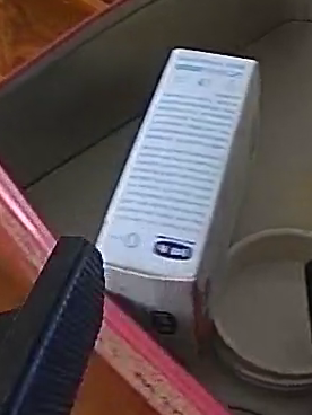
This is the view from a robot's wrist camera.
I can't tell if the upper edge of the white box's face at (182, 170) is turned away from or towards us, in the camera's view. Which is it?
away from us
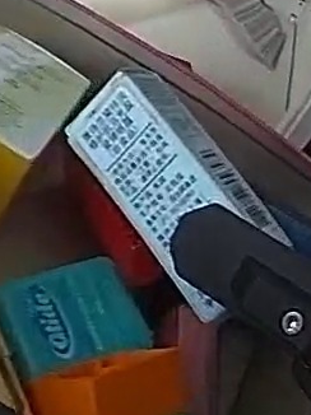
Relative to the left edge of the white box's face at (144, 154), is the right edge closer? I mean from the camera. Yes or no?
yes
